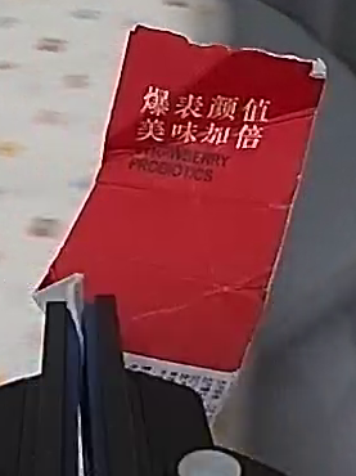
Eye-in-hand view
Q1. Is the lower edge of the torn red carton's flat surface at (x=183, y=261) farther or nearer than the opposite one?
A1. Nearer

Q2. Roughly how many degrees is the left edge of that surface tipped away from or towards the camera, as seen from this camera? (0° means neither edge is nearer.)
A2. Away by 5 deg

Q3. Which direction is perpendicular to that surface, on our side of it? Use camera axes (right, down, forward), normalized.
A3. [-0.08, -0.37, -0.92]

